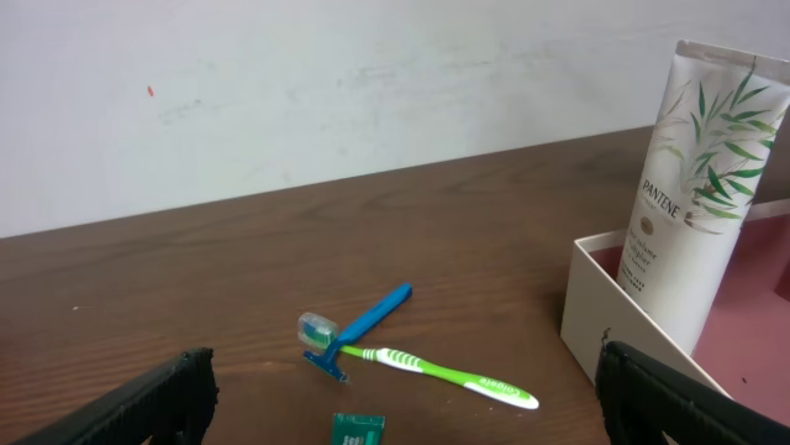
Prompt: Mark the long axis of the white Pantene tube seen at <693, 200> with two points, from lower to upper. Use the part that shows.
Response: <649, 340> and <743, 38>

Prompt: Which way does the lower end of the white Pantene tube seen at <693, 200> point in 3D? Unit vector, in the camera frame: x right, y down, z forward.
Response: (0.00, 0.92, 0.38)

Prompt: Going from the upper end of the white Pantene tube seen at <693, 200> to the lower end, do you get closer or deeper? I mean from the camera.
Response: deeper

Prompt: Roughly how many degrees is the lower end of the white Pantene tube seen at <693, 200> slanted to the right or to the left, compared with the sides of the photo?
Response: 17° left

